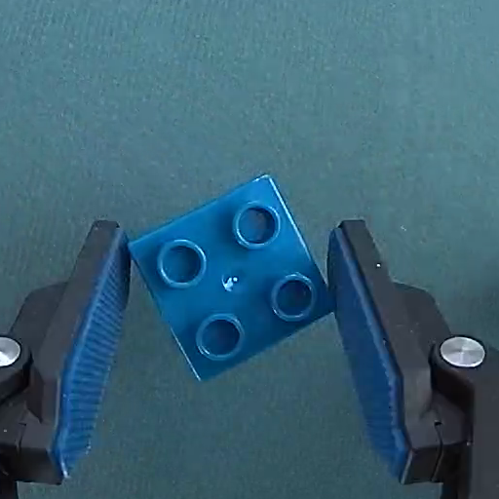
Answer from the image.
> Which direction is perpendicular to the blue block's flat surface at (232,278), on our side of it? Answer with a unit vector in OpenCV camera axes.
[0.09, 0.13, -0.99]
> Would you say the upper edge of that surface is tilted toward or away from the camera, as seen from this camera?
Toward
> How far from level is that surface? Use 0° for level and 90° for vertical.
10 deg
